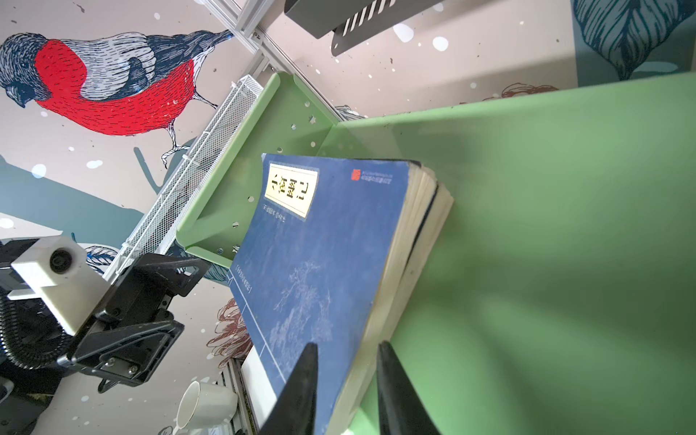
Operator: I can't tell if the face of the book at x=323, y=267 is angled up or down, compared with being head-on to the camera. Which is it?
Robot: up
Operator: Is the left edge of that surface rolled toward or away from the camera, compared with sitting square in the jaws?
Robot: away
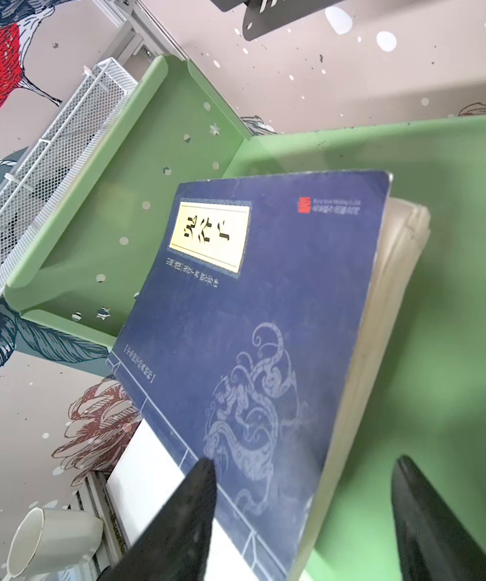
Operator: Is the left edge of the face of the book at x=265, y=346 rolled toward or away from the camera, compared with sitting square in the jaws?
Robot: away
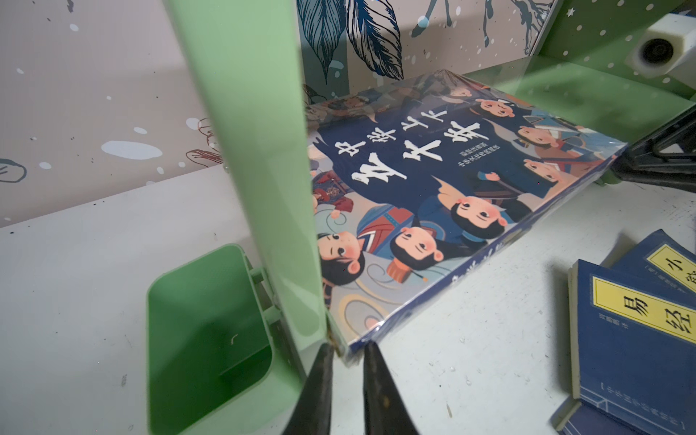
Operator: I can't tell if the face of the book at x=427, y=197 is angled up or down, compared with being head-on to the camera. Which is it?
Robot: up
